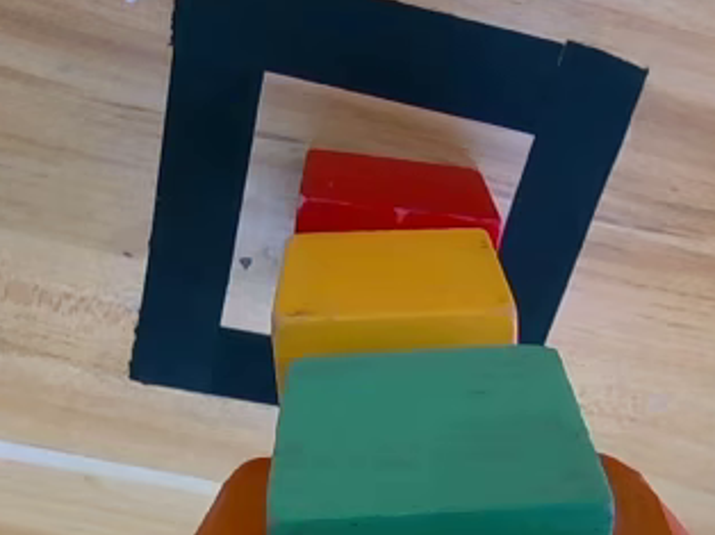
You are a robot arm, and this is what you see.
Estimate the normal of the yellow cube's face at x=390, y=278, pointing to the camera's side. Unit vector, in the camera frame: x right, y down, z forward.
x=-0.03, y=-0.90, z=-0.43

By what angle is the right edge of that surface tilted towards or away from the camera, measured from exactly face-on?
1 deg towards

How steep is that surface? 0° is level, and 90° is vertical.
85 deg

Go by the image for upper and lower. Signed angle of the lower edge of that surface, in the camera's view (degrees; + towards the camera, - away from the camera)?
63

